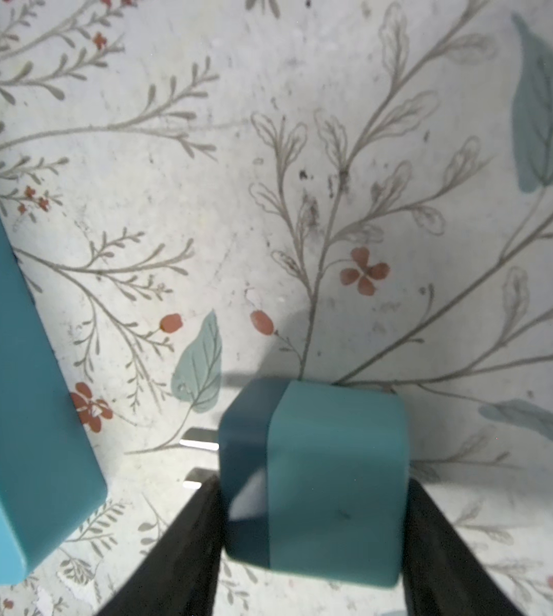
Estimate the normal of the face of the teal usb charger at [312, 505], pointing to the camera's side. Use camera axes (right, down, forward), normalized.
(-0.28, 0.20, -0.94)
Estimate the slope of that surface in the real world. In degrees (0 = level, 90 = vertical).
4°
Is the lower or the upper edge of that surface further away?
Lower
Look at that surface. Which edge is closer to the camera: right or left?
Right
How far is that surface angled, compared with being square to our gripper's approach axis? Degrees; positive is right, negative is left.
-11
